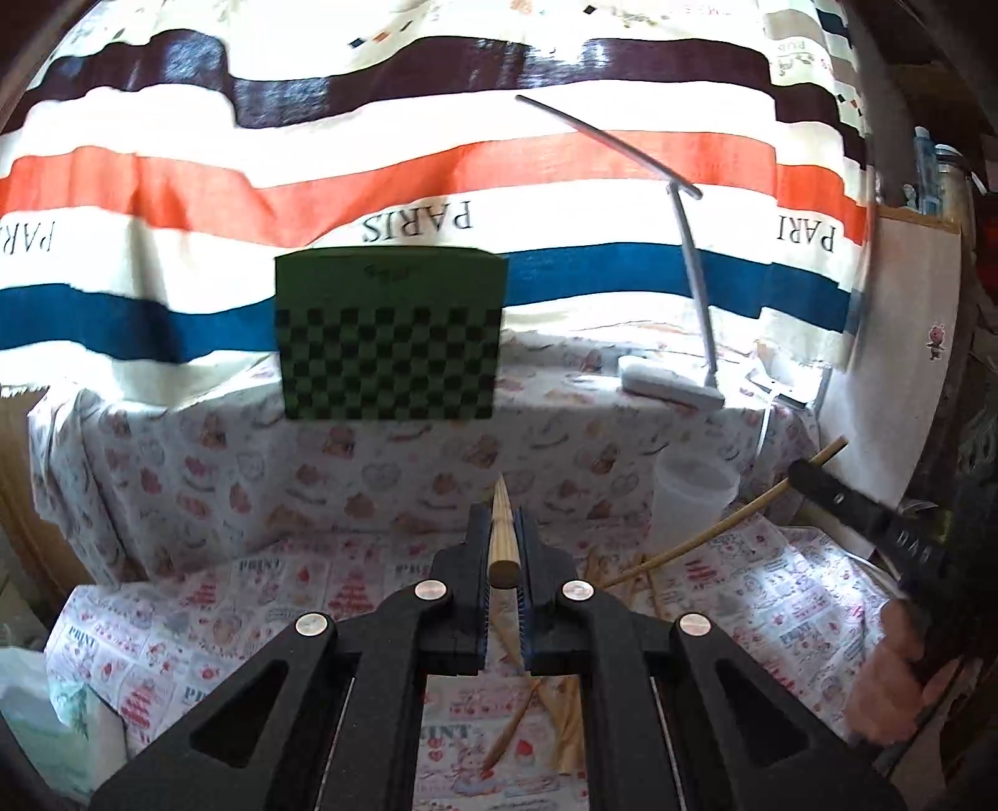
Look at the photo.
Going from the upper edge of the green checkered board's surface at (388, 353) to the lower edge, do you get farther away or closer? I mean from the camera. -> farther away
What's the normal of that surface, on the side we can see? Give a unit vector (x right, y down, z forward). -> [0.21, 0.45, -0.87]
